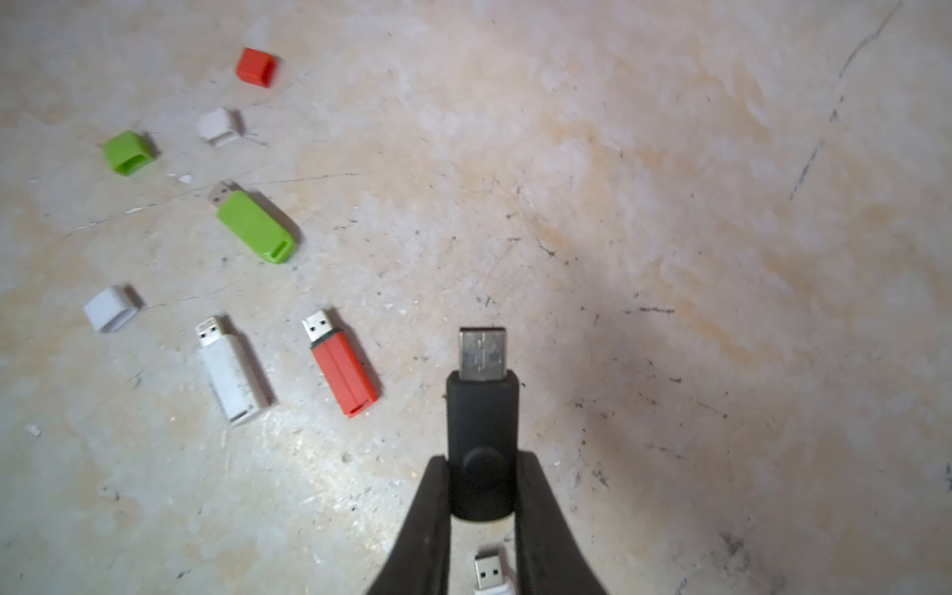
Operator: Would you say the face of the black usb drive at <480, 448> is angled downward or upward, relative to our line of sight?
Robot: down
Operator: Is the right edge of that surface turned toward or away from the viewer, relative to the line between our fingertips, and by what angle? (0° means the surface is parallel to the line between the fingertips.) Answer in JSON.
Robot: {"direction": "away", "degrees": 2}
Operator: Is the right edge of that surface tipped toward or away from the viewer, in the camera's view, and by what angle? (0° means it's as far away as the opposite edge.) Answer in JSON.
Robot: {"direction": "away", "degrees": 3}
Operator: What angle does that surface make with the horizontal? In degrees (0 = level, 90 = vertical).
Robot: 19 deg
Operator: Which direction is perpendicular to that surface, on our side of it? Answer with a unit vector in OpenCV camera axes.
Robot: x=0.03, y=0.19, z=-0.98
